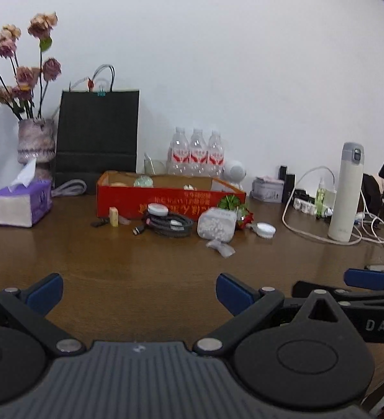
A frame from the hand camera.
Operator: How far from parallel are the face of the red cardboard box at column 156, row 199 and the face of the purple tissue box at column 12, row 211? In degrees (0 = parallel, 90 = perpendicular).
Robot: 2 deg.
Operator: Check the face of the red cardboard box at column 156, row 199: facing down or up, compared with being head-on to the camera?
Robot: Down.
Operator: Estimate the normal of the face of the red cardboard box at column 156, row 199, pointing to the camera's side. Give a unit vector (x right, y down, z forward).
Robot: (0.24, 0.31, -0.92)
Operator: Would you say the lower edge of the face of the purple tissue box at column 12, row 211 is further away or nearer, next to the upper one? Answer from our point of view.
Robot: Further away.
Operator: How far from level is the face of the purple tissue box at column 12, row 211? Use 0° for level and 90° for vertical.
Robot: 90 deg.
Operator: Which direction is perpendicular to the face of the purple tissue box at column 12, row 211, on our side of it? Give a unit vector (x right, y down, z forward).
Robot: (0.25, 0.28, -0.93)
